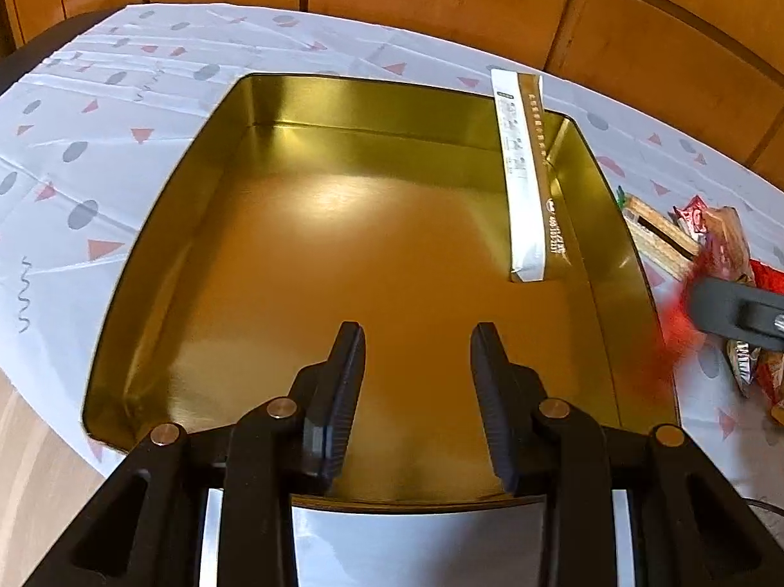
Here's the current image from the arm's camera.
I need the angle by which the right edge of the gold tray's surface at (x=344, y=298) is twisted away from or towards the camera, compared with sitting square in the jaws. 9 deg away
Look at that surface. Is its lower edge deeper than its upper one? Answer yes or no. no
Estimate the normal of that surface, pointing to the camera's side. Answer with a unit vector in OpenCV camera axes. x=0.12, y=-0.49, z=-0.86
